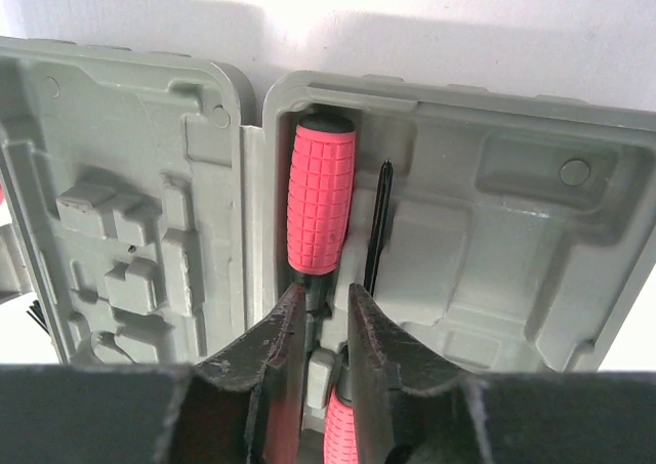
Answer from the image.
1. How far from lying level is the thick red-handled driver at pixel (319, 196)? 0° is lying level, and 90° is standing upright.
3°
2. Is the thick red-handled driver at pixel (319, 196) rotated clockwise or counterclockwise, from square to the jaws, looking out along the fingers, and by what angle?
4° clockwise
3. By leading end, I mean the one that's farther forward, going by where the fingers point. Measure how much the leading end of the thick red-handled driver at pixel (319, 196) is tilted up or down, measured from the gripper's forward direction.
65° up
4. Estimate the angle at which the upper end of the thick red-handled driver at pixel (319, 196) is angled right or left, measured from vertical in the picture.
4° right
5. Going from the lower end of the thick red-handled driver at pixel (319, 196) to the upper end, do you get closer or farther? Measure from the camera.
closer
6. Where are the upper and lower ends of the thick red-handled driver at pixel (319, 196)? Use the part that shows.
(324, 114) and (314, 274)
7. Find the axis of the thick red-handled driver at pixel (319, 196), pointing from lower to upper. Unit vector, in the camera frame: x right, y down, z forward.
[0.07, -0.91, -0.40]
